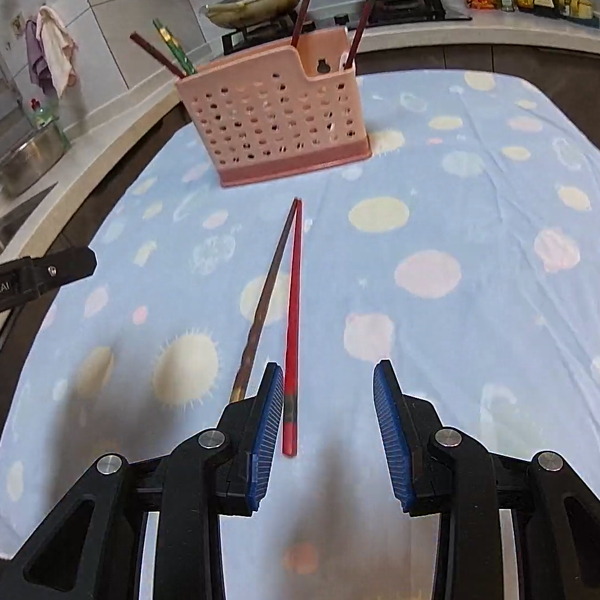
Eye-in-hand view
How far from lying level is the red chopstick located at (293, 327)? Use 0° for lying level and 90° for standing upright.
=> 1 degree
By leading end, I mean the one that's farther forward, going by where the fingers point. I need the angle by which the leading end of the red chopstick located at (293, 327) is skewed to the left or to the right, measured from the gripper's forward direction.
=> left by 2 degrees
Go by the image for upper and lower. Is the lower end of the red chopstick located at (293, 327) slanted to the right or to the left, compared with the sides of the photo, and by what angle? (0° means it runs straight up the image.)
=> left by 2 degrees
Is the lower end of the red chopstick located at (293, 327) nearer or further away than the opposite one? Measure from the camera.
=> nearer
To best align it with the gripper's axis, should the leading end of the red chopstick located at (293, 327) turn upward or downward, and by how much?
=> turn it down by 35 degrees
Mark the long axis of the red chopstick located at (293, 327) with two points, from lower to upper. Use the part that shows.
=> (289, 456) and (299, 198)
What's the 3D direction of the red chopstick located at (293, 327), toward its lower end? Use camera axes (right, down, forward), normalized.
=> x=-0.03, y=0.78, z=-0.62
